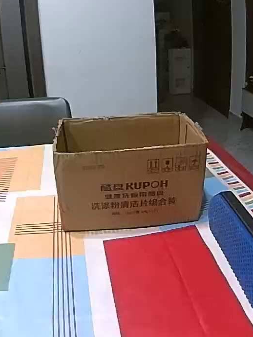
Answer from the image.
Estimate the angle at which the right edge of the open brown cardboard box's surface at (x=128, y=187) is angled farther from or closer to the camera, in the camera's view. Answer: 7° farther
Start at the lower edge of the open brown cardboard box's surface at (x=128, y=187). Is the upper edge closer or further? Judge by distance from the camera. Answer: Closer
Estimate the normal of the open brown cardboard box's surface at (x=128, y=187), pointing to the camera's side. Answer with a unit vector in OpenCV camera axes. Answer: [0.10, 0.50, -0.86]
